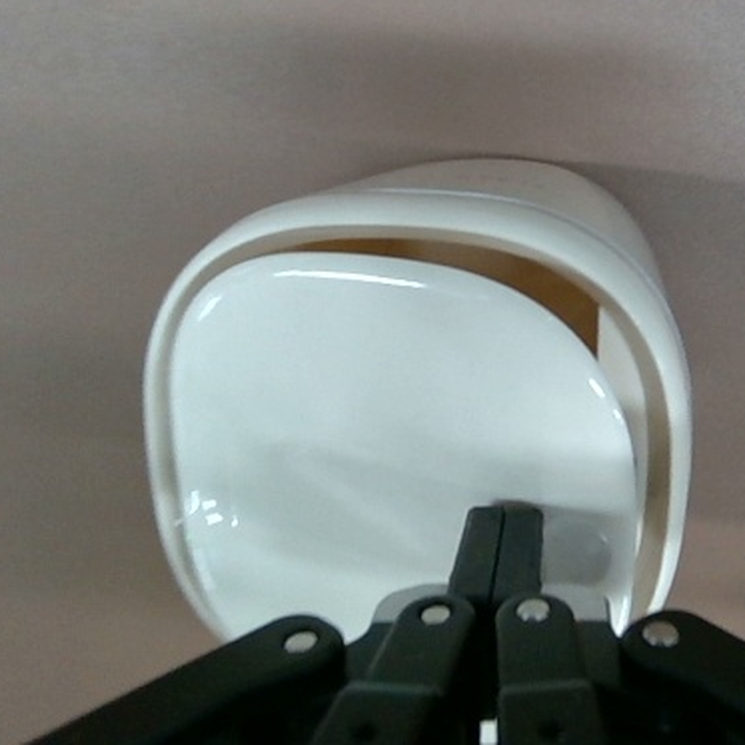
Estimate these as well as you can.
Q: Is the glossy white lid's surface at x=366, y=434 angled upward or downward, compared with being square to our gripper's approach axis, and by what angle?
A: 7° downward.
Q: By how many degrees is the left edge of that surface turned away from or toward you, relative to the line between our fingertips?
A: 4° away from me.
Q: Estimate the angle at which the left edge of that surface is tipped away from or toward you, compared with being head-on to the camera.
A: 20° away from me.
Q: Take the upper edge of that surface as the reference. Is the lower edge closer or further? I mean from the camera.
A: Further.
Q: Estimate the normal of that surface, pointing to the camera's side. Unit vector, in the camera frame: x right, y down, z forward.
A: x=-0.30, y=0.38, z=-0.88
